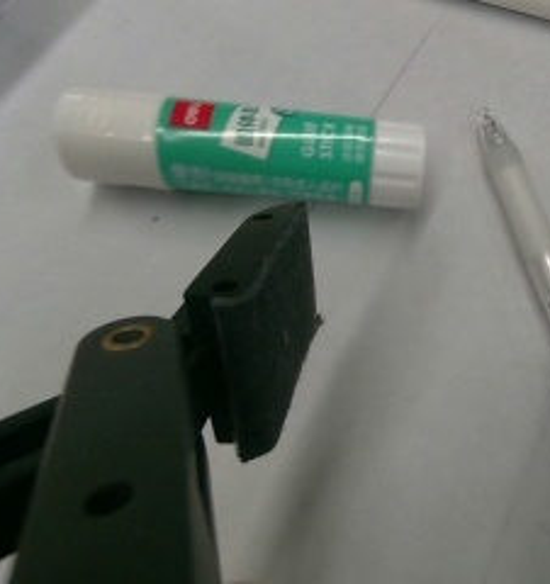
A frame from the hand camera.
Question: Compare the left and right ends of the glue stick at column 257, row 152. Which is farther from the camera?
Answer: the left end

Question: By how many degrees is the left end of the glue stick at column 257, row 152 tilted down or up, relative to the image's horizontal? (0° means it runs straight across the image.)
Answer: up by 6°

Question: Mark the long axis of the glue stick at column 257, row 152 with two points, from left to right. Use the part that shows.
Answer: column 55, row 133 and column 424, row 169

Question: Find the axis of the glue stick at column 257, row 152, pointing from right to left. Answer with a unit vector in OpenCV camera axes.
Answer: [-0.98, -0.08, 0.16]

